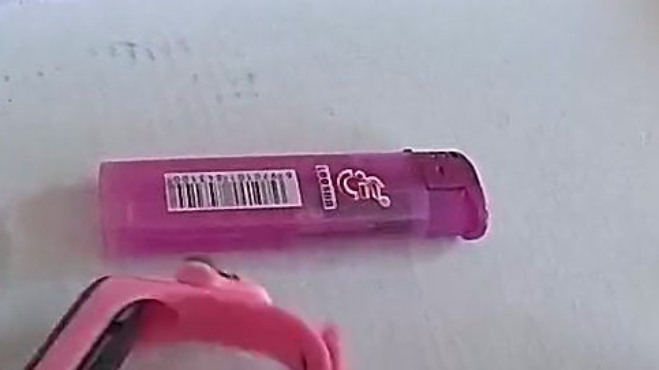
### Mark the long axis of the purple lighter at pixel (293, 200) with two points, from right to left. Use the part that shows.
(486, 193) and (99, 209)

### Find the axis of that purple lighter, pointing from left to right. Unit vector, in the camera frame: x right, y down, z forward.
[0.94, -0.04, 0.34]

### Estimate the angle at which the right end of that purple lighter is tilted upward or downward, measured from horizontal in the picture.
2 degrees up.

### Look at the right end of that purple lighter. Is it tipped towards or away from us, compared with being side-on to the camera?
Away.

